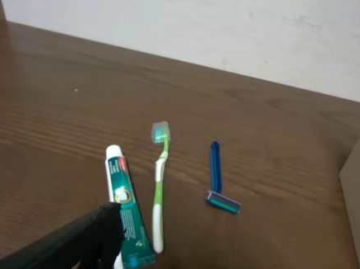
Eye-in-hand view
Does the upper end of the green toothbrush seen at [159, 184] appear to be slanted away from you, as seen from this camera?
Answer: Yes
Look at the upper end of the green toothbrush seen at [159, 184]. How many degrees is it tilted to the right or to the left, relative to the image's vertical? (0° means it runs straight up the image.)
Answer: 4° right
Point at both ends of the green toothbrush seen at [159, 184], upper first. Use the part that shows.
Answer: [163, 121] and [155, 253]
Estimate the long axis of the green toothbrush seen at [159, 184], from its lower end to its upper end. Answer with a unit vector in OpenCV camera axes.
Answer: x=-0.01, y=-0.61, z=0.79
